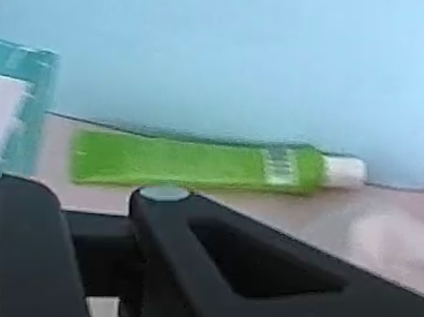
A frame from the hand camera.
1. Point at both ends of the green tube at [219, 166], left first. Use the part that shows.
[71, 155] and [365, 173]
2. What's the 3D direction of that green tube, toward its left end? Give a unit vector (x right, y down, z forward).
[-0.98, -0.09, -0.17]
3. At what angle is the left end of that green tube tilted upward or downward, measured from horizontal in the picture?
Up by 3°.
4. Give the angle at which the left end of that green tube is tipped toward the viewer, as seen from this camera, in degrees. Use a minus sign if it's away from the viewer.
11
